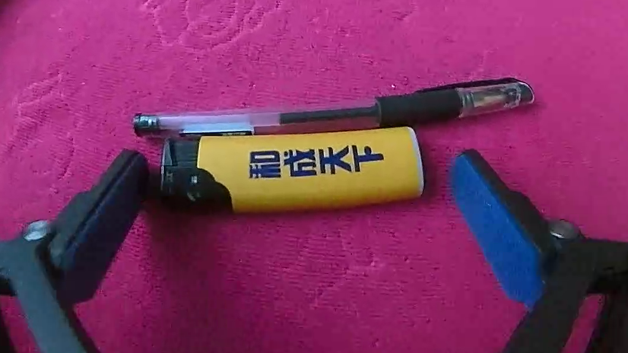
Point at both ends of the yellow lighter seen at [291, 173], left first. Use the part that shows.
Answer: [160, 170] and [422, 164]
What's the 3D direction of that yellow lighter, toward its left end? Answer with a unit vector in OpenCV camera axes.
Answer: x=-1.00, y=0.03, z=-0.07
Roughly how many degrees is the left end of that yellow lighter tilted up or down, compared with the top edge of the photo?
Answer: down by 1°
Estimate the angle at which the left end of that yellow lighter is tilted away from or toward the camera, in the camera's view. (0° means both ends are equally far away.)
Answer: 0°
